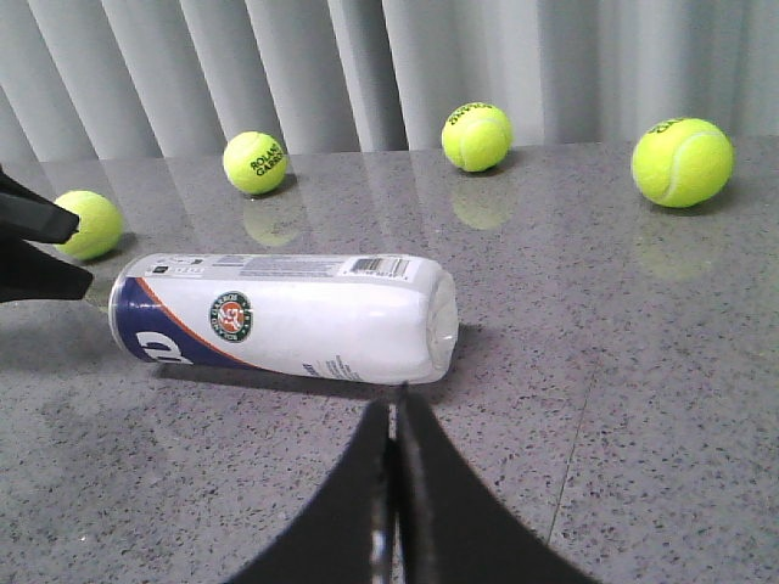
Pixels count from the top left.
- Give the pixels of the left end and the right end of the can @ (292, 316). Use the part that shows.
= (108, 311) and (458, 322)
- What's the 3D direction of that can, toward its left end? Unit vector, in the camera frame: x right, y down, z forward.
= (-0.94, -0.01, 0.34)
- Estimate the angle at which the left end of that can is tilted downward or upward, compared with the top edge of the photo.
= 2° upward
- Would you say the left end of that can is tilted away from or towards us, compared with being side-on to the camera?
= away from us
